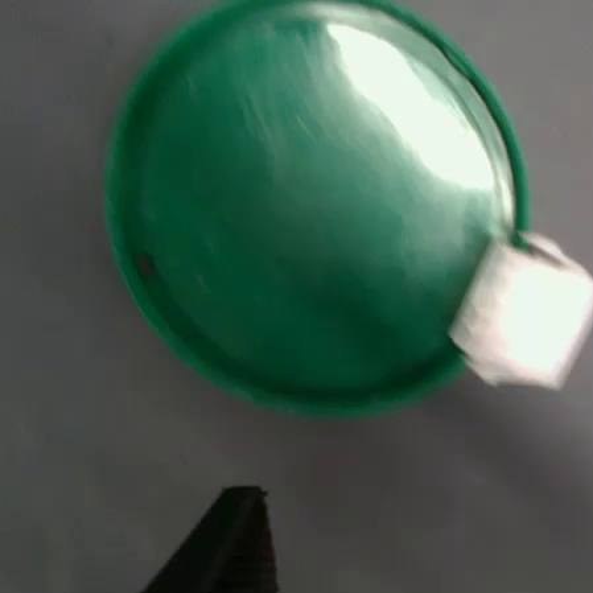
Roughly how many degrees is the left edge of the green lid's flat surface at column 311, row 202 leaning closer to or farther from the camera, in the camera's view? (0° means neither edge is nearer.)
8° farther
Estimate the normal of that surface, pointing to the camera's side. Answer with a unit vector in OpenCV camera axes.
x=-0.16, y=0.18, z=-0.97
